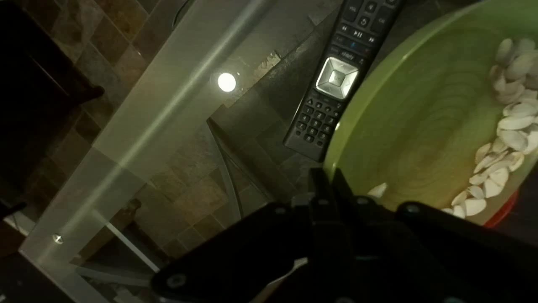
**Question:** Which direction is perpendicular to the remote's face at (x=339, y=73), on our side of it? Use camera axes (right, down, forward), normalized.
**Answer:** (-0.33, 0.40, -0.86)

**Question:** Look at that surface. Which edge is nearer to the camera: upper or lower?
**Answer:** The upper edge.

